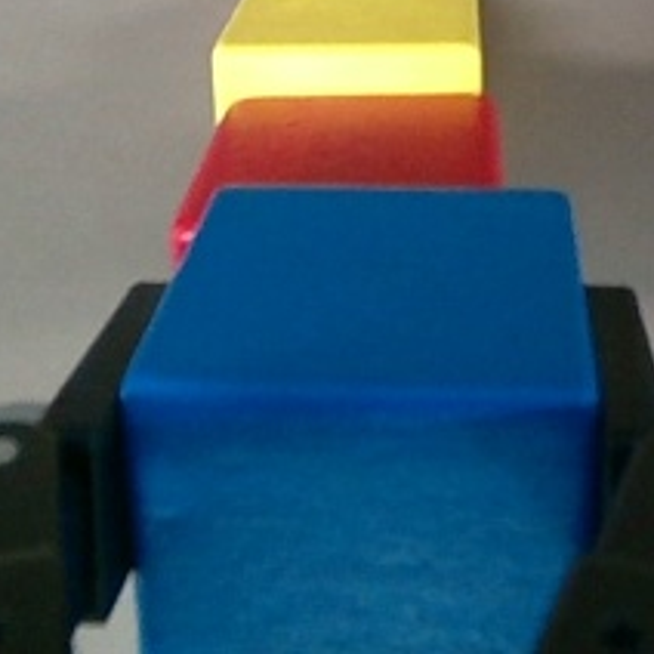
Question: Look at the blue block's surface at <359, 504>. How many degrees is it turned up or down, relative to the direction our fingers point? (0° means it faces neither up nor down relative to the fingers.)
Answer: 3° down

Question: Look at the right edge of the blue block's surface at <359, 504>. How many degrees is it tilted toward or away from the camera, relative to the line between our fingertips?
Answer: 1° toward

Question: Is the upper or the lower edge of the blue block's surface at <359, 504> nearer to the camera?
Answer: Upper

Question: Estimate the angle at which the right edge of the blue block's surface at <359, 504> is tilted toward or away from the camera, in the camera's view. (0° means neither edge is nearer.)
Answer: 6° toward

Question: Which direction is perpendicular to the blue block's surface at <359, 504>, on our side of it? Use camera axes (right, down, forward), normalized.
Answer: (-0.11, 0.48, -0.87)

